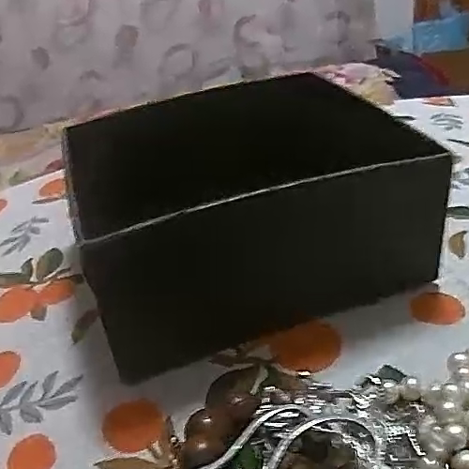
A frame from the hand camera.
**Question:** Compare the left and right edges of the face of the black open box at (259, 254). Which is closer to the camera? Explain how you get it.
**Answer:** Normal (right, down, forward): x=0.31, y=0.47, z=-0.82
Result: the left edge

